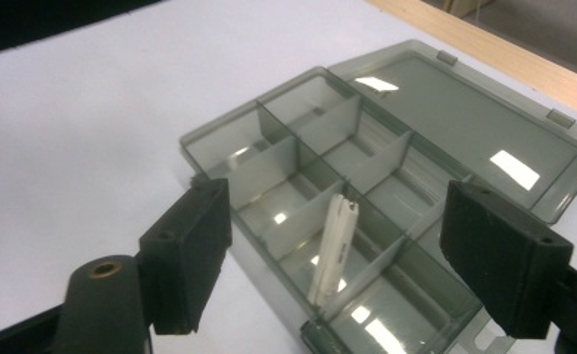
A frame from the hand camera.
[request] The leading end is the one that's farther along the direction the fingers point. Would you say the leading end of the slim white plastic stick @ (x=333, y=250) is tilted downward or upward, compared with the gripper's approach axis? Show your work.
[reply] Ends: upper (x=348, y=195); lower (x=318, y=307)
Axis, lower to upper (right, down, forward): (0.27, -0.96, 0.09)
Fingers: (0.05, -0.31, 0.95)
Result: up
